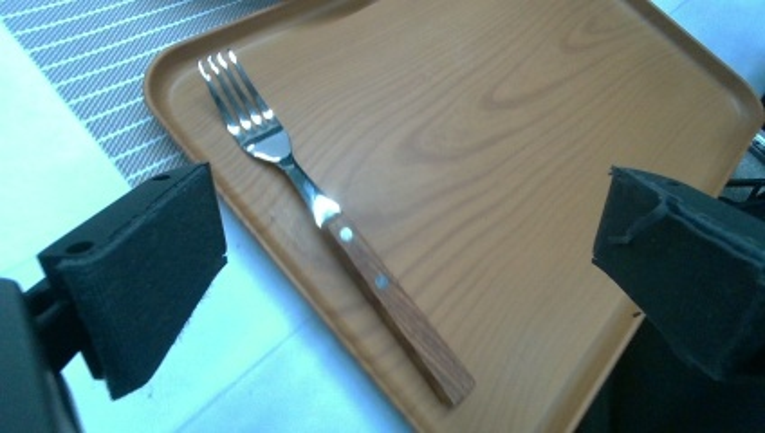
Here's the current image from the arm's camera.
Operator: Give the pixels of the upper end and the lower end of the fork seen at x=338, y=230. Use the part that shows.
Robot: x=204, y=56 and x=466, y=396
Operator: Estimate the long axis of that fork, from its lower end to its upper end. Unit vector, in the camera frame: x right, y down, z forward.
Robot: (-0.62, -0.77, 0.16)
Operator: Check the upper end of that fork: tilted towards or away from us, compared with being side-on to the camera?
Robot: away
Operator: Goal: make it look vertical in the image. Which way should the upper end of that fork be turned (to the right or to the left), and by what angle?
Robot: turn it right by 38 deg
